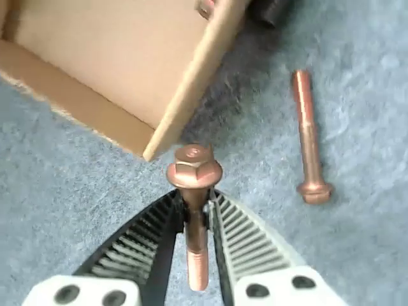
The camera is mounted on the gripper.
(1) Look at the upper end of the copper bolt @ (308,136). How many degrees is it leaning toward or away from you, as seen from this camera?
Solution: Toward me by 7°.
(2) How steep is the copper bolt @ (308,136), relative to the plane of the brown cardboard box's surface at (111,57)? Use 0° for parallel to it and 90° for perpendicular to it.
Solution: 6°.
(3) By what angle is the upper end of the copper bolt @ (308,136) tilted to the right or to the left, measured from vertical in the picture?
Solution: To the left by 7°.
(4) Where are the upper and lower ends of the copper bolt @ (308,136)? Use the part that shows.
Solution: (300,69) and (317,203)
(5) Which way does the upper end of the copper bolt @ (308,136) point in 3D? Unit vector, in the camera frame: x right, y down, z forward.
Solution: [-0.17, -0.98, -0.12]
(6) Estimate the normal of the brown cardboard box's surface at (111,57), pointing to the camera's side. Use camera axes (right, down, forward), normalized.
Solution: [-0.19, 0.26, -0.95]
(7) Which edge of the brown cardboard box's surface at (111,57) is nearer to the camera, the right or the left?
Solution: The right edge.
